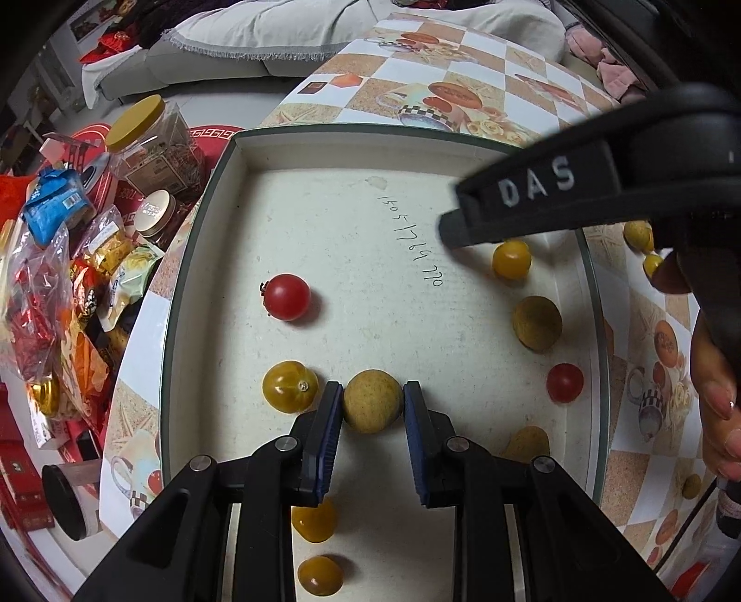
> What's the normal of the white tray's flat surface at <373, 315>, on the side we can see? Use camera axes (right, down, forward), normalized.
x=0.04, y=-0.31, z=-0.95
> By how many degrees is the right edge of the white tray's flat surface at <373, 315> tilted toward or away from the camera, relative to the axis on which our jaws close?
away by 2°
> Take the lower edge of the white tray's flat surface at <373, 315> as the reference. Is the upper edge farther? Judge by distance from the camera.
yes
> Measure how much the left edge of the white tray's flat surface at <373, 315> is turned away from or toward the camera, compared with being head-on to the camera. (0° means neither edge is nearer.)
toward by 3°
